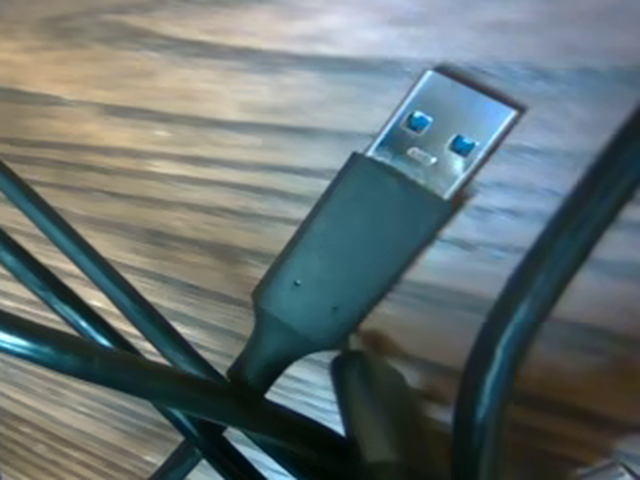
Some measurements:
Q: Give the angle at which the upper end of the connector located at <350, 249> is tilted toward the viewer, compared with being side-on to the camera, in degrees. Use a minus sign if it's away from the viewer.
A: 13
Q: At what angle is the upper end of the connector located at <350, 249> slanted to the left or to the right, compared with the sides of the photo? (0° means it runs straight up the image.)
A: 39° to the right.
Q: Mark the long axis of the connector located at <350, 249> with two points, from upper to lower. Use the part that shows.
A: <481, 88> and <240, 385>
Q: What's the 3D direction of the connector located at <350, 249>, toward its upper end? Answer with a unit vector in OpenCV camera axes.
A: (0.56, -0.80, -0.21)
